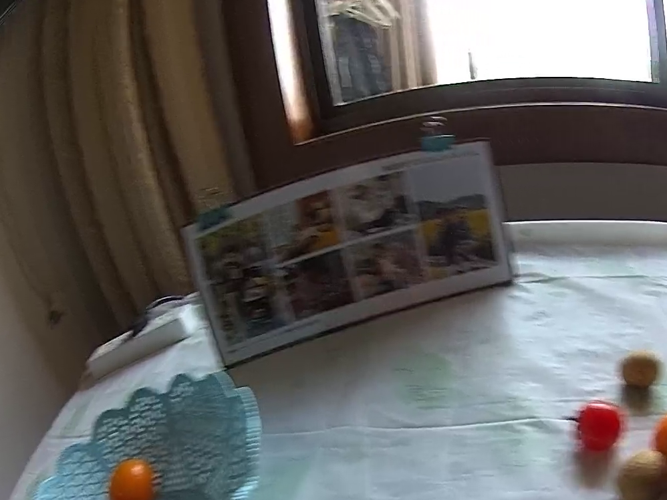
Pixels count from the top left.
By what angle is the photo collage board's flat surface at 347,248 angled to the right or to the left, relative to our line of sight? to the left by 2°
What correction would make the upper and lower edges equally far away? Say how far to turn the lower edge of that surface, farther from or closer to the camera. turn it farther from the camera by 1°
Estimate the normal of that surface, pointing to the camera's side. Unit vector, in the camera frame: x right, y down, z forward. [-0.07, -0.02, -1.00]
